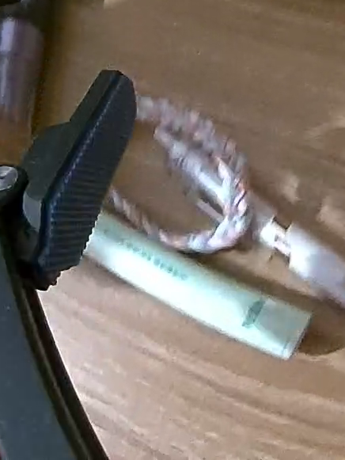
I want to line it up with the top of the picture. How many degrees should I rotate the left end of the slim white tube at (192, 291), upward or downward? turn it 28 degrees down
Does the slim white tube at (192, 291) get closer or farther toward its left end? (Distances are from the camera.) farther
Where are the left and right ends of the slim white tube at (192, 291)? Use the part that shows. (90, 229) and (300, 340)
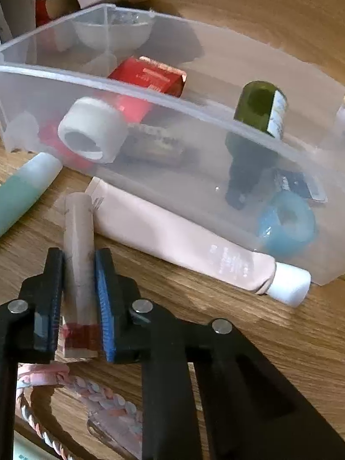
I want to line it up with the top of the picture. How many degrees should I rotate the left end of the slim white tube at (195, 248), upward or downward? turn it 23 degrees down
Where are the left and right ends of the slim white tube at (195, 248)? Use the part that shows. (82, 198) and (305, 295)
